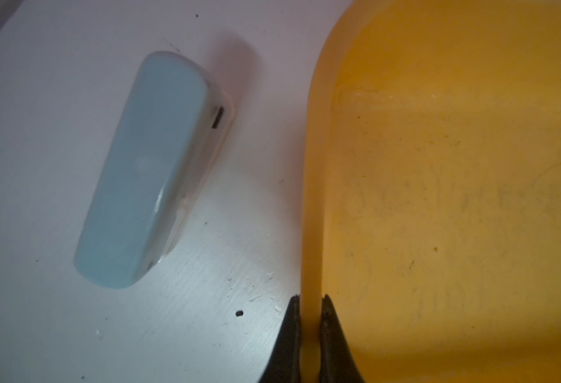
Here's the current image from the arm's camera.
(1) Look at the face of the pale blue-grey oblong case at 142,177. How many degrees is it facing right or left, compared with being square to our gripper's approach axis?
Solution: 8 deg right
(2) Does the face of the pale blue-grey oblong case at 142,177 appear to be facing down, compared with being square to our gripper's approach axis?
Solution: nope
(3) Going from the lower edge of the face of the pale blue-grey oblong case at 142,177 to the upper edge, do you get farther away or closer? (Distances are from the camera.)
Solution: closer
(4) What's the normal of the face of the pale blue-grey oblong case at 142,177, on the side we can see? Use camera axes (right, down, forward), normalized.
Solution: x=0.02, y=0.25, z=-0.97
